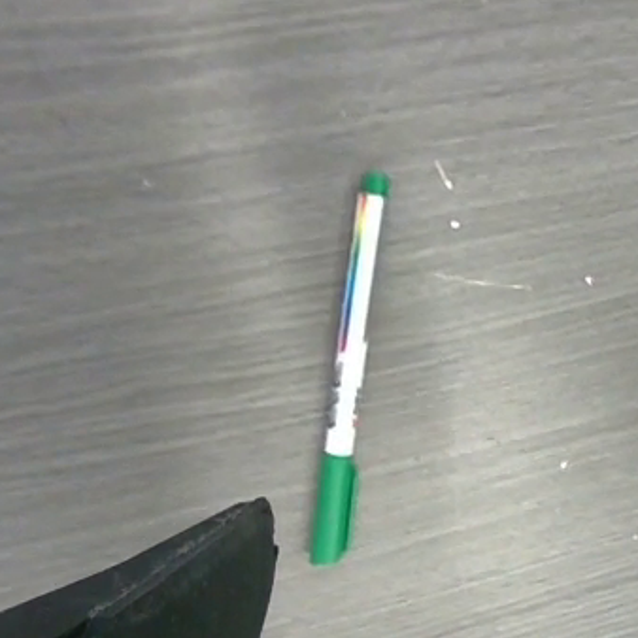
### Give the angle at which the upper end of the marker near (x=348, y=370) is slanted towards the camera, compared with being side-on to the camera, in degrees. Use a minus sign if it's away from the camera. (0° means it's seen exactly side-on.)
6

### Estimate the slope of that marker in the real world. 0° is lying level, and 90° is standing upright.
1°.

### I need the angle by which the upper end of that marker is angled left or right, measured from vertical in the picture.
Right by 7°.

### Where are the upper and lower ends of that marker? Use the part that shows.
(x=371, y=171) and (x=326, y=566)

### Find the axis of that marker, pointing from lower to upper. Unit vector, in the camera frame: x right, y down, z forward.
x=0.12, y=-0.99, z=-0.04

